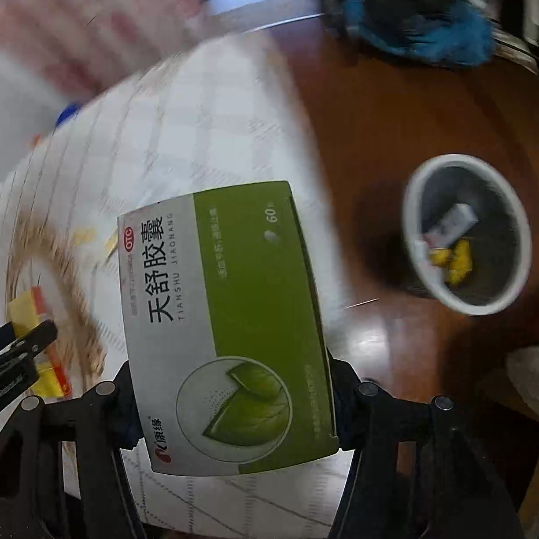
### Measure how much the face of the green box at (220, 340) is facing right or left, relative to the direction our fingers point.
left by 5 degrees

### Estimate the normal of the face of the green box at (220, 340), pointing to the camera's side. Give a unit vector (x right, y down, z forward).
x=0.04, y=-0.19, z=-0.98

